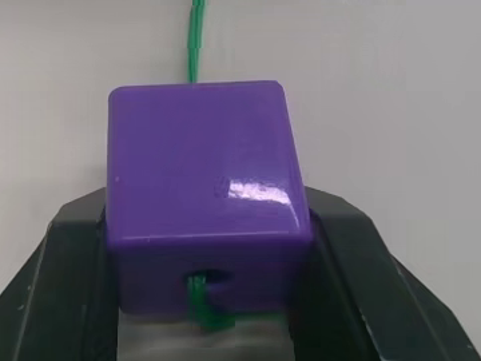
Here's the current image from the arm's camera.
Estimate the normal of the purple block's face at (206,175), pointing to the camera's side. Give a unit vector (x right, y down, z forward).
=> x=0.11, y=-0.50, z=-0.86
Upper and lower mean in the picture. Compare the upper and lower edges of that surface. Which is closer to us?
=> Lower.
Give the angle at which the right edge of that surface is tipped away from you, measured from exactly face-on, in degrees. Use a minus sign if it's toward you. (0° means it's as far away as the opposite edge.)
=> 4
